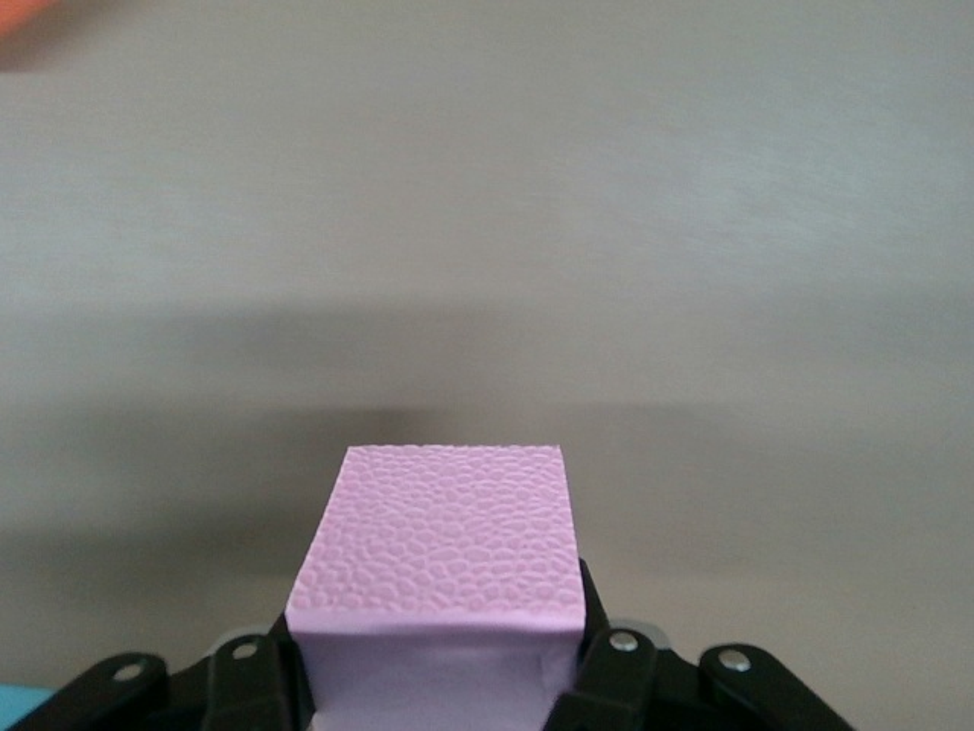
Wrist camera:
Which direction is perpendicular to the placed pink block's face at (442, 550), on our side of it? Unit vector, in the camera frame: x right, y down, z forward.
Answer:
(0.00, -0.90, -0.43)
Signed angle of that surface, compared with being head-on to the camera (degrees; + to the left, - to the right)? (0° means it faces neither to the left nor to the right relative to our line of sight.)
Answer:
3
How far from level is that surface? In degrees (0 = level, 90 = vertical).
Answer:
74 degrees
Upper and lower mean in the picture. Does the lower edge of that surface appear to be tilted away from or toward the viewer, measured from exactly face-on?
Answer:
toward
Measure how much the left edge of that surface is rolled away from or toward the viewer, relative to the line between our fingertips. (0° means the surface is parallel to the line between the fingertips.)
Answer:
1 degree toward
